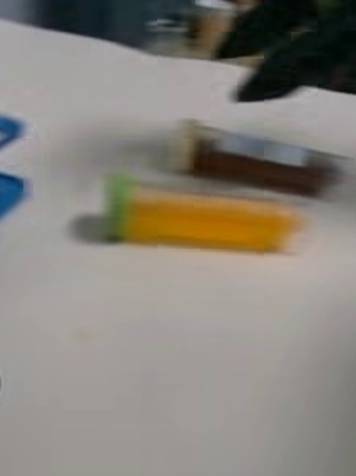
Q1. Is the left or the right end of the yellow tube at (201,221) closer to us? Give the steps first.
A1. Ends: right (299,231); left (105,211)
Axis, left to right (right, down, forward): x=0.99, y=0.10, z=0.13
Result: left

